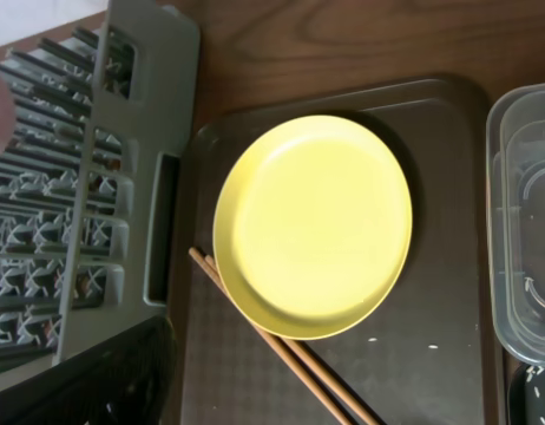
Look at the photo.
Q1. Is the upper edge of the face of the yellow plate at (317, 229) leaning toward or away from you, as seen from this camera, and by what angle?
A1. 7 degrees away

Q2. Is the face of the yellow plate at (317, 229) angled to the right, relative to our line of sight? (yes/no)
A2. No

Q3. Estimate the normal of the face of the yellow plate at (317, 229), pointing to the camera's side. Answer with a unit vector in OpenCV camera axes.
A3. [-0.56, -0.15, -0.81]

